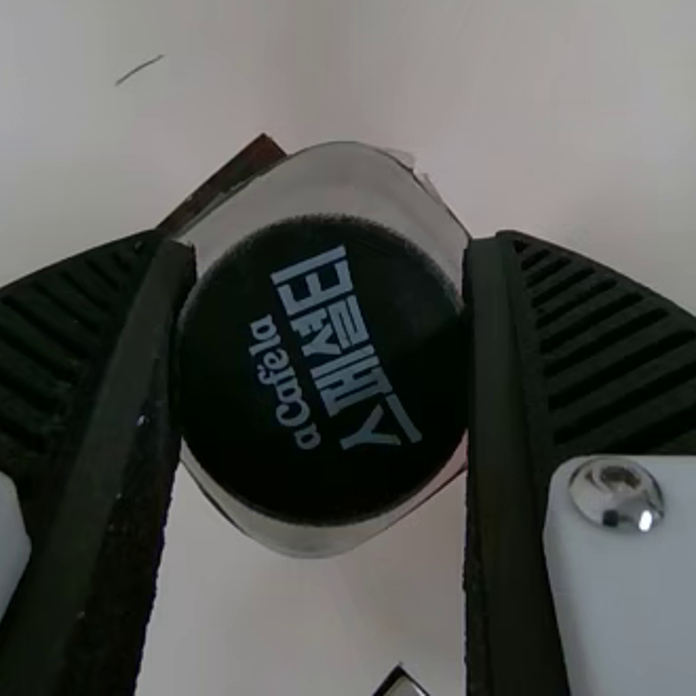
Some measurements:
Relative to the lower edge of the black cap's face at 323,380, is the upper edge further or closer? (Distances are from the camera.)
Closer
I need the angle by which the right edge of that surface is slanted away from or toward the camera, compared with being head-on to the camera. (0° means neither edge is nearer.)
0°
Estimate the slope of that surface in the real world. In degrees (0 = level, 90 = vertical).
17°
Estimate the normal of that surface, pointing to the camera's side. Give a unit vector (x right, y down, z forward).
[0.02, 0.25, -0.97]
